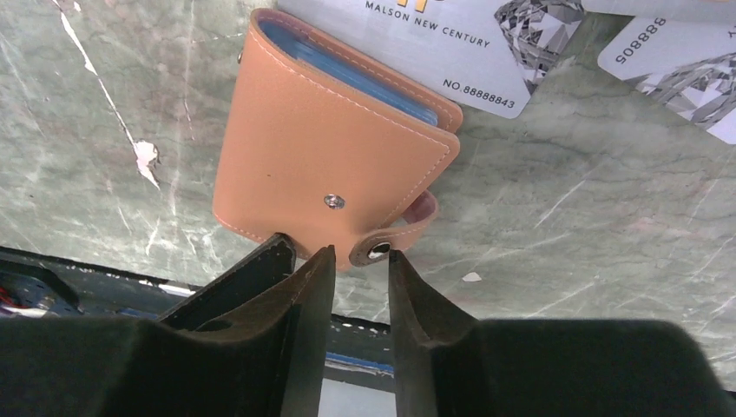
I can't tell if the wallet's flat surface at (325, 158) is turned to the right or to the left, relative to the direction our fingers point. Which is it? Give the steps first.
Normal (right, down, forward): x=-0.23, y=0.73, z=-0.64
Fingers: x=0.02, y=-0.77, z=0.64
Result: Left.

